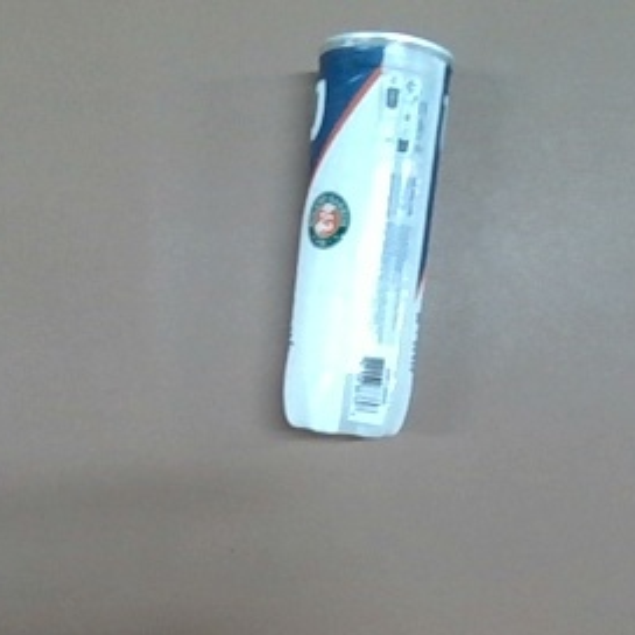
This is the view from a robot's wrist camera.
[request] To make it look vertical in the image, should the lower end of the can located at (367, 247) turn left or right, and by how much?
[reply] turn it right by 6°
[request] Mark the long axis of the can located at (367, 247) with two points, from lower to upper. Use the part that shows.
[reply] (346, 435) and (391, 33)
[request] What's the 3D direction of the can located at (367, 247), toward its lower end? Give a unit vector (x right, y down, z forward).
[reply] [-0.10, 0.99, -0.02]
